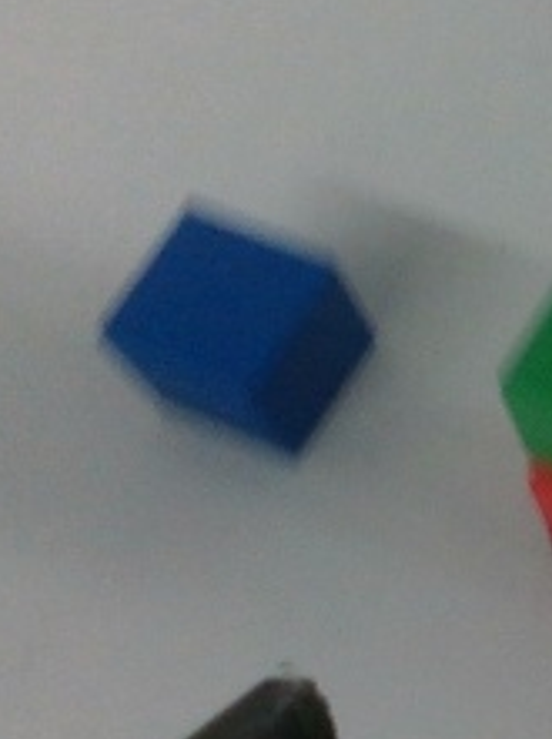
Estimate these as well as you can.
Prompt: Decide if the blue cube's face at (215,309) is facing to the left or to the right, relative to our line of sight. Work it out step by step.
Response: Normal (right, down, forward): (-0.27, -0.48, -0.84)
Result: Left.

